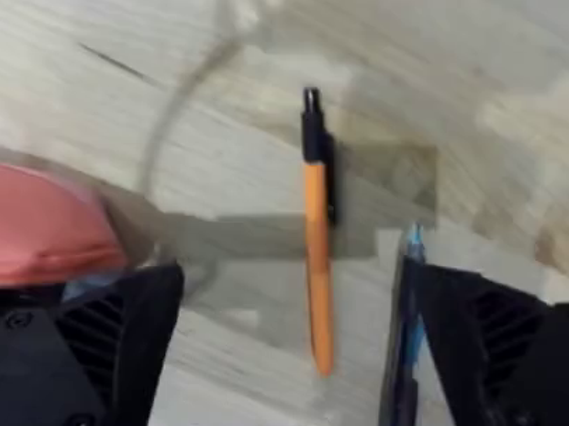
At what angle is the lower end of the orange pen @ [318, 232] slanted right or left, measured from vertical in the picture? 1° right
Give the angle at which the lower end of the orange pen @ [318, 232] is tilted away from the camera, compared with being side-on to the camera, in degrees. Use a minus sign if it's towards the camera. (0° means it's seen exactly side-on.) 19
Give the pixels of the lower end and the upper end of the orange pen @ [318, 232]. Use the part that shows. [322, 374] and [315, 88]
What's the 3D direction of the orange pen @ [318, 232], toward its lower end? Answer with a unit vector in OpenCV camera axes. (0.04, 0.96, 0.26)
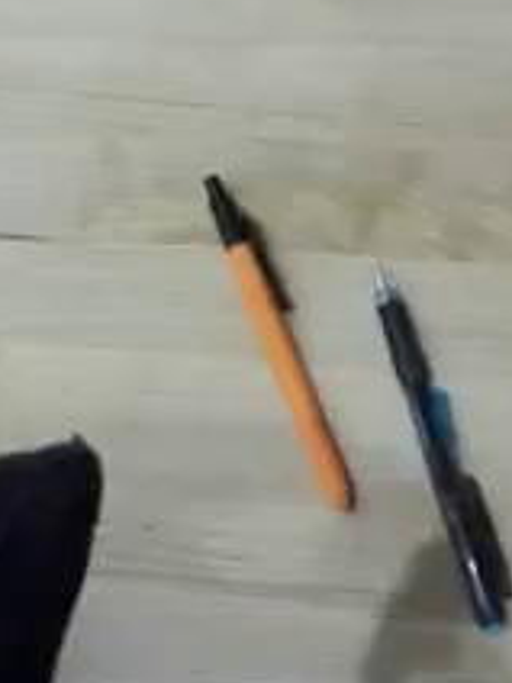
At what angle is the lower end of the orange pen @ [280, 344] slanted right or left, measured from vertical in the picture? 21° right
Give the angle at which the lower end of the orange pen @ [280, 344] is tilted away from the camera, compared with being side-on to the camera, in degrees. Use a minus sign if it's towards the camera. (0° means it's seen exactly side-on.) -19
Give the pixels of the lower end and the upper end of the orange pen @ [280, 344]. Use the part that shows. [345, 512] and [213, 174]
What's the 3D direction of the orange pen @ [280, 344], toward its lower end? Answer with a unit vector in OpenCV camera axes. (0.34, 0.88, -0.32)
